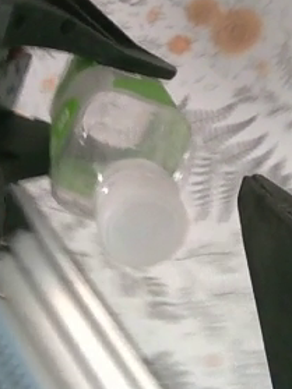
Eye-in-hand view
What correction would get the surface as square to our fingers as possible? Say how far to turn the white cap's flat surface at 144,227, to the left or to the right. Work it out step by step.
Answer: Normal (right, down, forward): x=0.09, y=0.47, z=-0.88
Fingers: x=-0.01, y=-0.85, z=0.53
Result: Turn it left by 4°.
